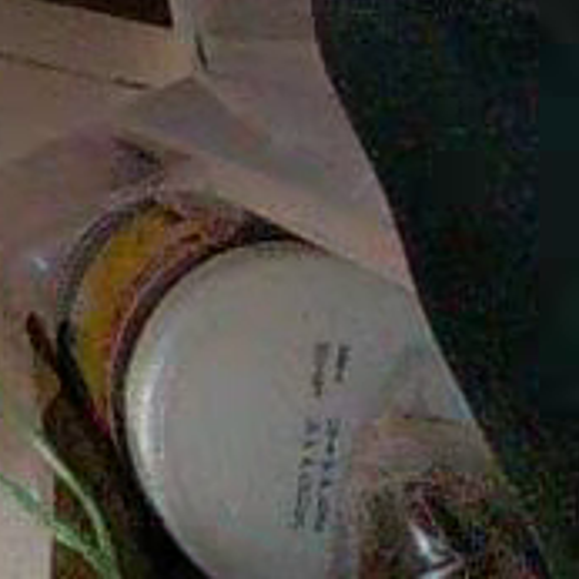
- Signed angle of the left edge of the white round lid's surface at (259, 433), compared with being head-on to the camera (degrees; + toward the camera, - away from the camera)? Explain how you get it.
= Normal (right, down, forward): (-0.08, 0.06, -1.00)
Result: -6
